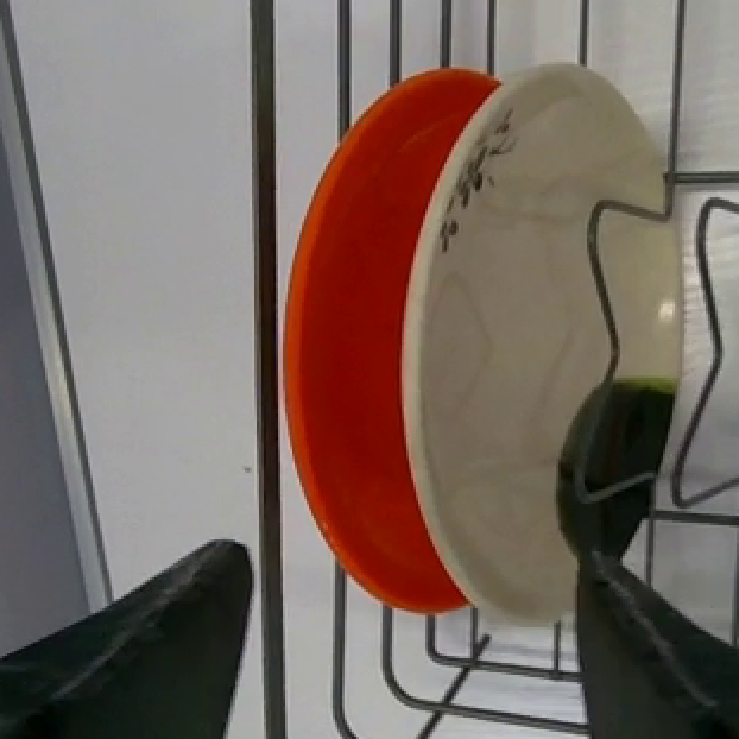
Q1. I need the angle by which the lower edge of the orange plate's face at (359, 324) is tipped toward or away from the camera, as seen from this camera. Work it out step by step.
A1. Normal (right, down, forward): [0.60, 0.04, -0.80]
Result: 0°

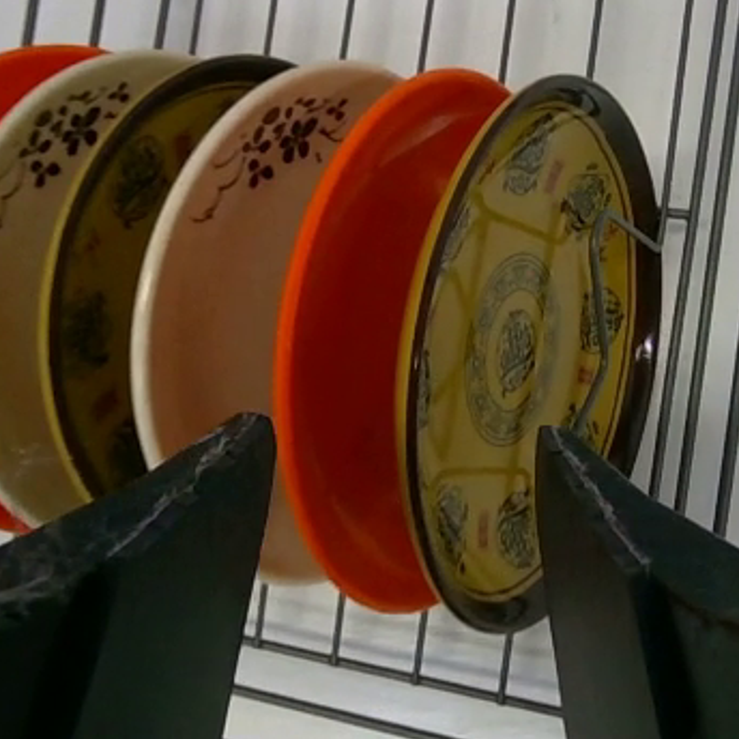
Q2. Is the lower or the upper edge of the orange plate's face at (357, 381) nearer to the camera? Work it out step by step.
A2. Normal (right, down, forward): [0.75, 0.12, -0.65]
Result: upper

